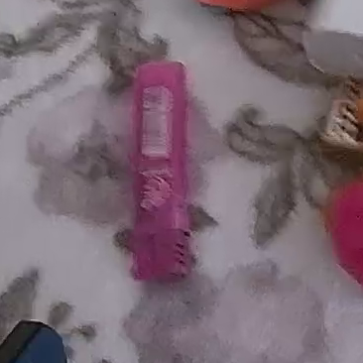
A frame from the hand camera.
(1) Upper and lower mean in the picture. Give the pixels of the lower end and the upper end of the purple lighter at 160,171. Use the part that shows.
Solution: 163,281 and 160,61
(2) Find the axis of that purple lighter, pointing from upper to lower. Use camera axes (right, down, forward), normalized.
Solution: x=0.03, y=0.94, z=-0.35
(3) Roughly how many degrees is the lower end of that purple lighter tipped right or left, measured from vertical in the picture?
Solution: 1 degree right.
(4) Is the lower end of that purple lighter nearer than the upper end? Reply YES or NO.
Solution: YES
